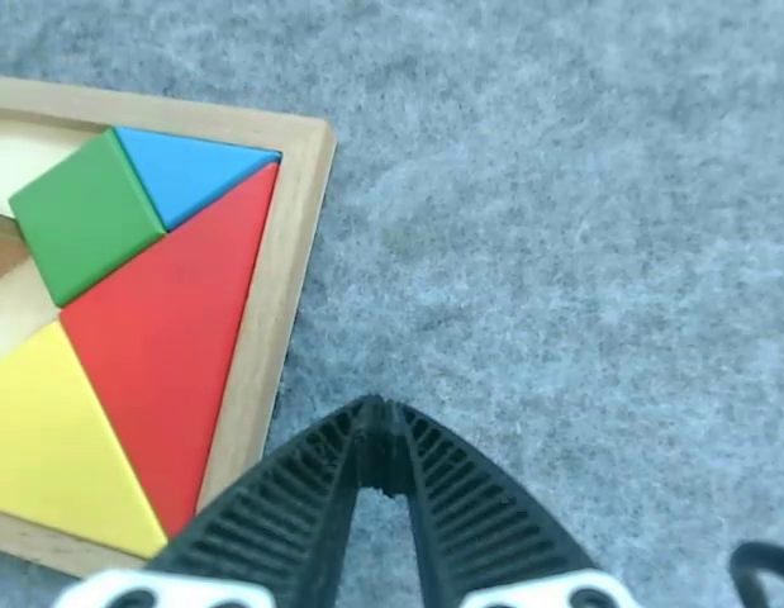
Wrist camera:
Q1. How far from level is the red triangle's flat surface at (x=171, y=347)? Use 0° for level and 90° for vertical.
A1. 1°

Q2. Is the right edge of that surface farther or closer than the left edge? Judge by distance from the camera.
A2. Closer

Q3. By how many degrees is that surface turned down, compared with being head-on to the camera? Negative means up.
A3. -5

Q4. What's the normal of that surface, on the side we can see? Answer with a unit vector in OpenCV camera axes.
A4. x=-0.18, y=-0.14, z=-0.97

